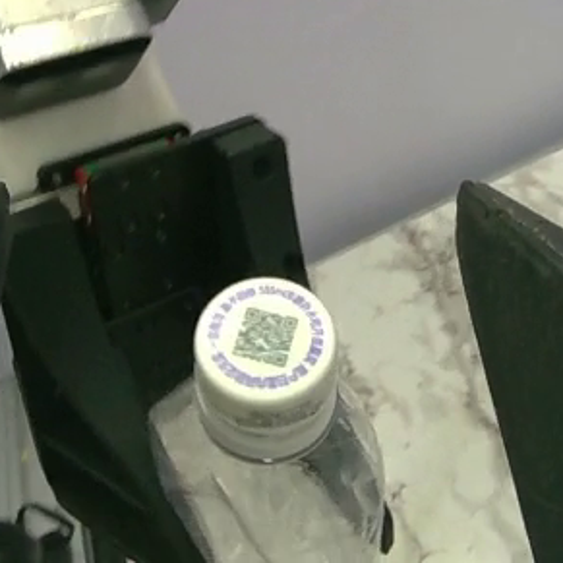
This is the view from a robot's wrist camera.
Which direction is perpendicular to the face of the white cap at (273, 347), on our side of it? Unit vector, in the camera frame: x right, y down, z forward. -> (-0.04, -0.50, -0.86)
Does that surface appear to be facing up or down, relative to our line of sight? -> Up.
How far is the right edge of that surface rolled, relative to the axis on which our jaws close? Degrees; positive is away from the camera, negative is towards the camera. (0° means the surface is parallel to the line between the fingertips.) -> -2
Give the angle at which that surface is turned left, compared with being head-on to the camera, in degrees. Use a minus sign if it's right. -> 3
